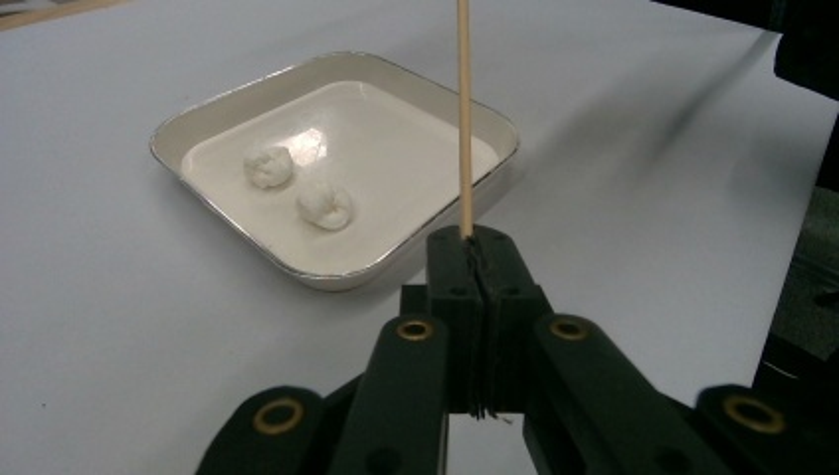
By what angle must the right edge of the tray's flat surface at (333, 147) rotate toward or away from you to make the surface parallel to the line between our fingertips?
Turn it toward me by 3 deg
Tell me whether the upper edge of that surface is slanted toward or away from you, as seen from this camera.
Away from me
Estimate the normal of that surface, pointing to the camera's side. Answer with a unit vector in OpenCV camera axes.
(0.05, -0.67, -0.74)
